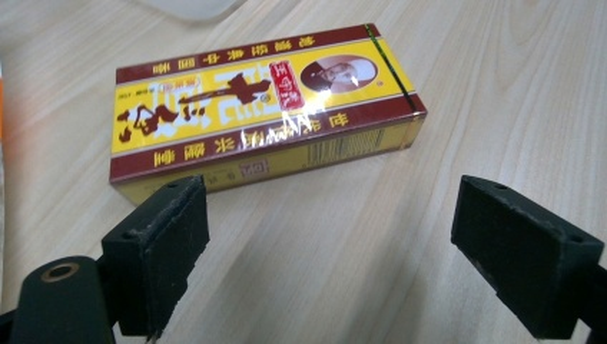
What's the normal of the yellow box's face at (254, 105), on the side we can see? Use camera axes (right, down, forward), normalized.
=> [0.00, -0.47, -0.88]
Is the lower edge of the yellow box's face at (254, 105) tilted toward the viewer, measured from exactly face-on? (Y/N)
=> Y
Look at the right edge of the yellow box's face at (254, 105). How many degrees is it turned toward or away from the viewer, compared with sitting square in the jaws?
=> 0°
